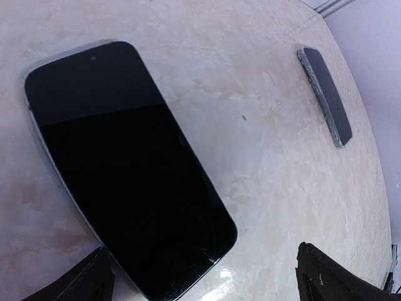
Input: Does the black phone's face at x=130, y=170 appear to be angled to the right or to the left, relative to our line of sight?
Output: right
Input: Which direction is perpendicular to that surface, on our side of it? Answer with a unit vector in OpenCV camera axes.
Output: x=0.53, y=-0.21, z=-0.82
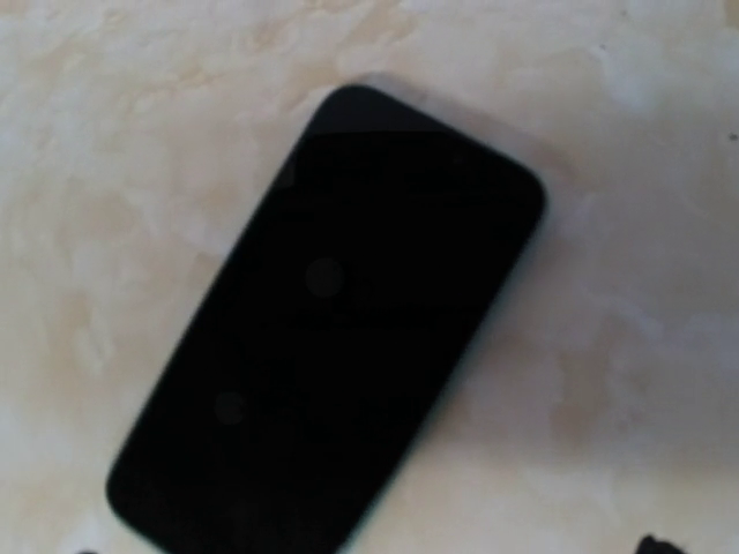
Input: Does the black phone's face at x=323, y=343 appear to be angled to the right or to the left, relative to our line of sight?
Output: left
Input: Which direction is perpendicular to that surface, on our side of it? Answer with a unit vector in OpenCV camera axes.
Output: x=-0.15, y=-0.13, z=-0.98
